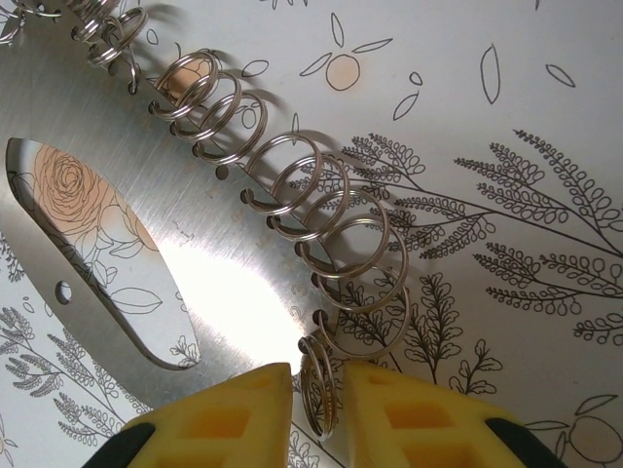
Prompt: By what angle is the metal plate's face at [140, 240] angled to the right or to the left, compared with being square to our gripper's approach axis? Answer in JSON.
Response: {"direction": "left", "degrees": 22}

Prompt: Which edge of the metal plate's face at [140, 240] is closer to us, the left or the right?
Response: the right edge

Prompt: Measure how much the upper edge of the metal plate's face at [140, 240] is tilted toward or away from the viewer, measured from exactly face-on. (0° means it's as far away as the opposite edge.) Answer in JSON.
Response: {"direction": "none", "degrees": 0}

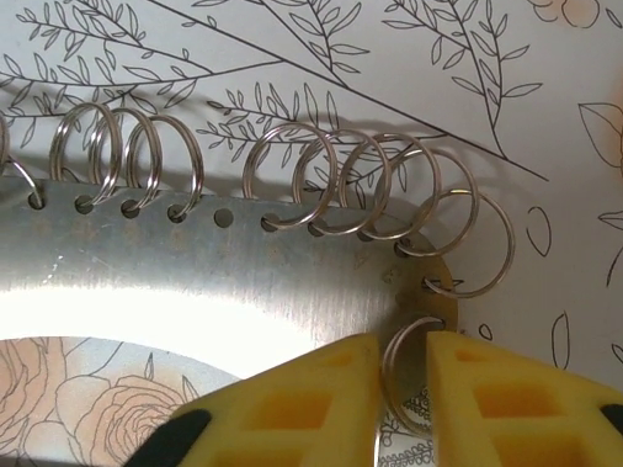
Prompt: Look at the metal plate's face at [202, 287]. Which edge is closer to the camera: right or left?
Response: the right edge

